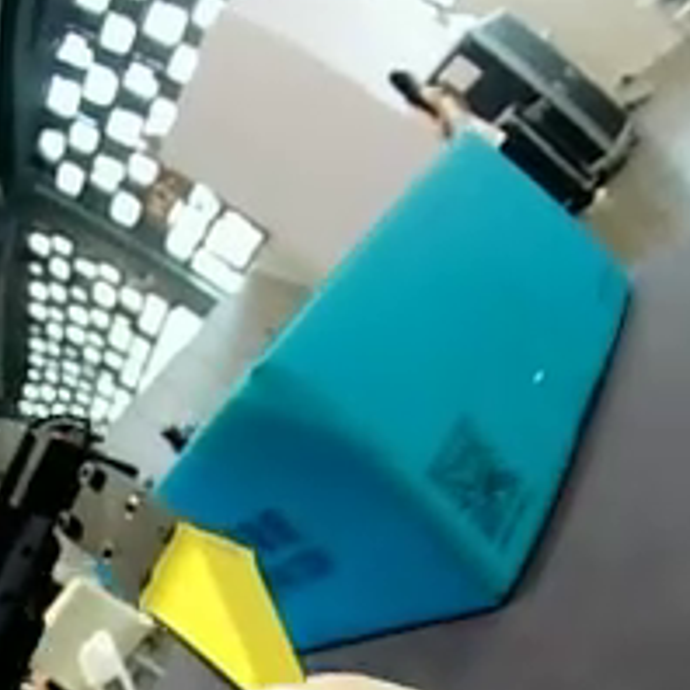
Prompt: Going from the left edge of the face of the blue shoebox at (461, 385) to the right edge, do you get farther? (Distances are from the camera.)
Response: Yes.

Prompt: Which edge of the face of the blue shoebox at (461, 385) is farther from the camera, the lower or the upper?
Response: Upper.

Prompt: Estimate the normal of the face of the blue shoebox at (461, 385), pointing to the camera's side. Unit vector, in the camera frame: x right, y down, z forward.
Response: [0.50, -0.47, -0.73]

